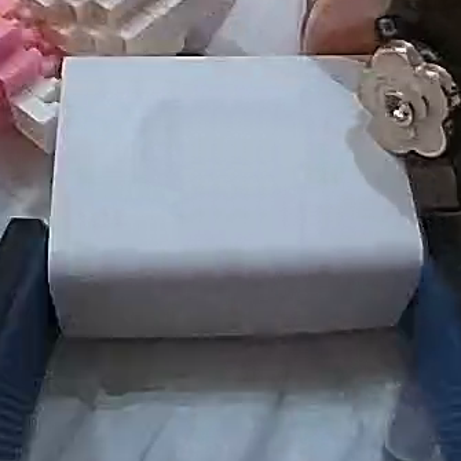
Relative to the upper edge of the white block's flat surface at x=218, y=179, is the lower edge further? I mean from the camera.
nope
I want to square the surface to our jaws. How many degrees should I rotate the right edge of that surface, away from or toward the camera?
turn it 1 degree toward the camera
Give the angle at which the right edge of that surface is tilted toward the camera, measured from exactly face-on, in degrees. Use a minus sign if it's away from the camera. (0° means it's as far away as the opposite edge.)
-2
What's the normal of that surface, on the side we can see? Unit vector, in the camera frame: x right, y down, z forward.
(0.04, -0.50, -0.86)
